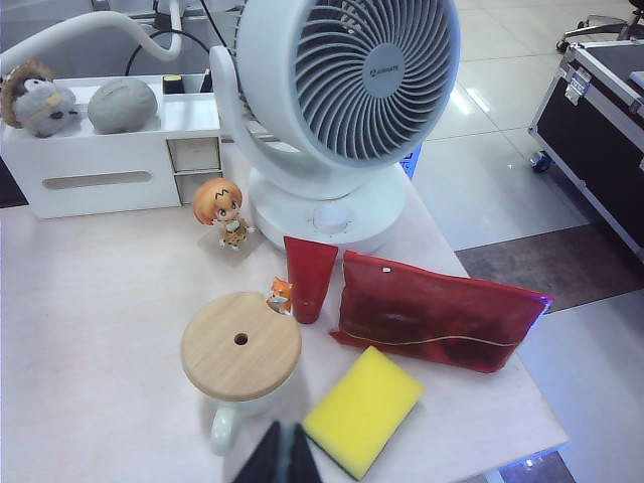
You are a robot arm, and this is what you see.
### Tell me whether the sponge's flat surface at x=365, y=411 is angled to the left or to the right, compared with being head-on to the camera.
right

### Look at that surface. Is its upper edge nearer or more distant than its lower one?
more distant

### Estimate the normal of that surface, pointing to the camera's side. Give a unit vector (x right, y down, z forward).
[0.08, -0.63, -0.77]

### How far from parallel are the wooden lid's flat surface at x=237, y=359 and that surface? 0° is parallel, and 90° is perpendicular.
1°

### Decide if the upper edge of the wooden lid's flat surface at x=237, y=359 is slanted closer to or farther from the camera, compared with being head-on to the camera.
farther

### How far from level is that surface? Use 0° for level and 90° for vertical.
1°

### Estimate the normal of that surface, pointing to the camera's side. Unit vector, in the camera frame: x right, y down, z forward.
[0.07, -0.64, -0.76]

